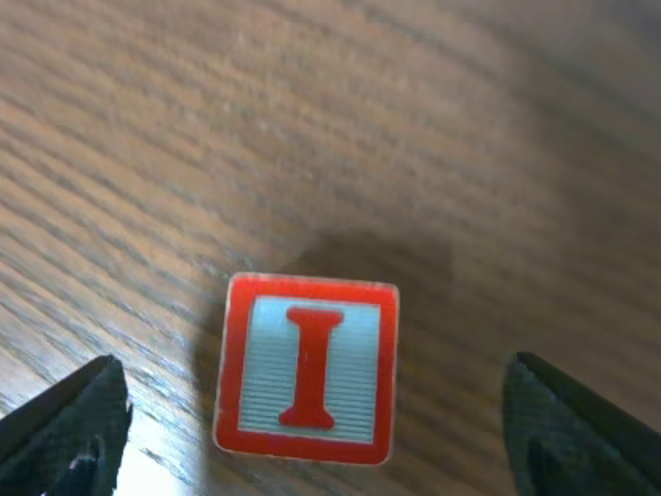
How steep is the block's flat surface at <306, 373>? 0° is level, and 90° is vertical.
2 degrees.
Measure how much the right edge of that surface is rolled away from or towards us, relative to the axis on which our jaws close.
Towards by 1 degree.
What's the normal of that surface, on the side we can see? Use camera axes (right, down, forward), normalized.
(0.02, -0.14, -0.99)
